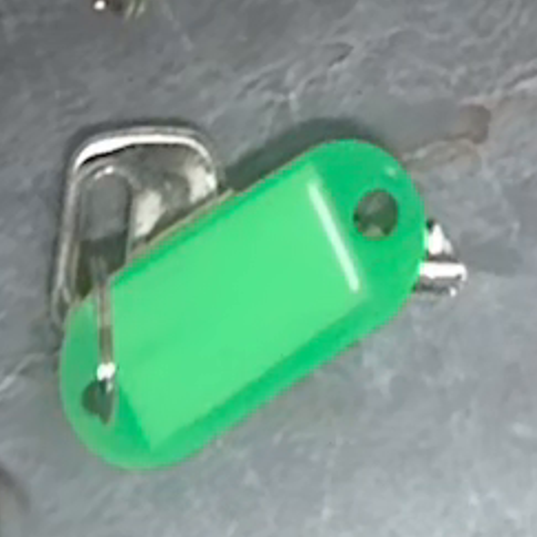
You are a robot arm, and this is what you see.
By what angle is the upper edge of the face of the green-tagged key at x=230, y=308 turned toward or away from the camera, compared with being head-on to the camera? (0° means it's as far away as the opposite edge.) 10 degrees toward
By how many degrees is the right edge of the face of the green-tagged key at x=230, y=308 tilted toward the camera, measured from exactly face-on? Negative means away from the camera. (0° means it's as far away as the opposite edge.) -11
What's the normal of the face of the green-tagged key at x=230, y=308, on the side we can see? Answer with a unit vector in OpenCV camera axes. x=0.20, y=0.15, z=-0.97
